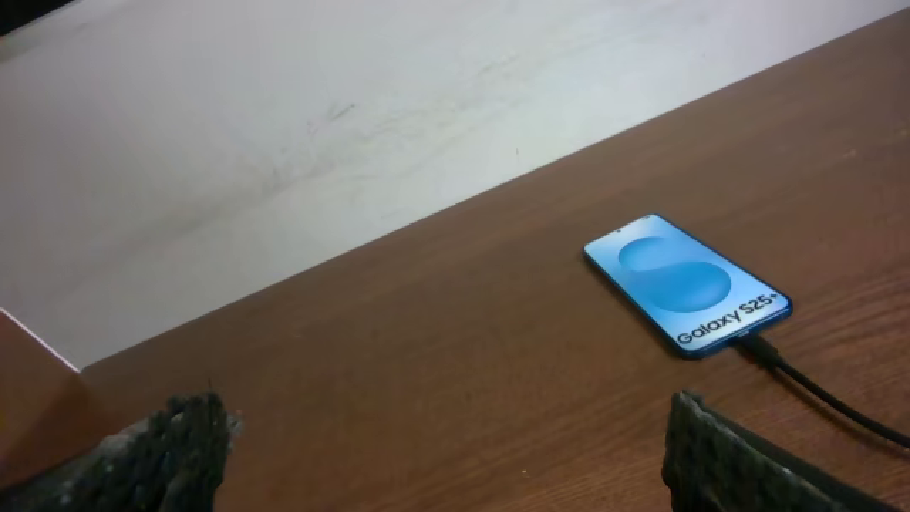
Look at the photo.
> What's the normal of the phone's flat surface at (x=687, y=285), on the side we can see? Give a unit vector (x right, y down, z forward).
(-0.40, -0.78, -0.48)
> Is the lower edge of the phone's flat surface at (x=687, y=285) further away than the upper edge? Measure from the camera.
no
